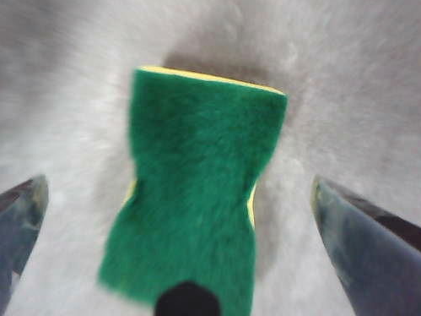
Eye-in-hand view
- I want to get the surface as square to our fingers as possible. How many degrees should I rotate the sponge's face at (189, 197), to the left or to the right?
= turn it right by 11 degrees
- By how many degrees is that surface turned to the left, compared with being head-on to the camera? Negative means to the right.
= 9
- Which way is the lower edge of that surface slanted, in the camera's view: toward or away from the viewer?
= away
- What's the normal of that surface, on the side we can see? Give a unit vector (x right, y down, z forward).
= x=-0.09, y=0.13, z=-0.99
